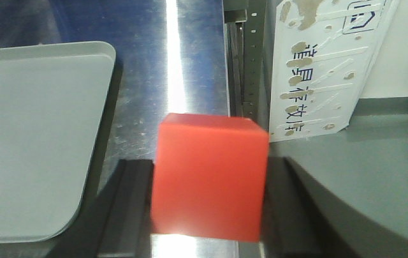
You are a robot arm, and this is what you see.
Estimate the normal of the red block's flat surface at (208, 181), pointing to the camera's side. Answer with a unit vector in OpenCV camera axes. x=0.01, y=0.15, z=-0.99
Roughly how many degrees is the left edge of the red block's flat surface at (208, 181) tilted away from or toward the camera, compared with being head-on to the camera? toward the camera by 1°
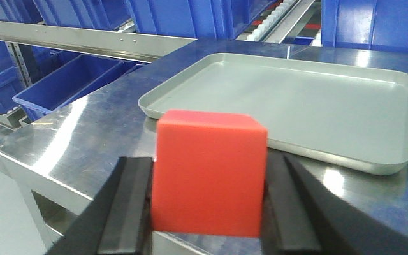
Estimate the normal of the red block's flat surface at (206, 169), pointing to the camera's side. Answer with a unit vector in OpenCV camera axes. x=0.04, y=0.33, z=-0.94
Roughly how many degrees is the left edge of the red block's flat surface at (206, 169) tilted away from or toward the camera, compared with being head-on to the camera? toward the camera by 3°
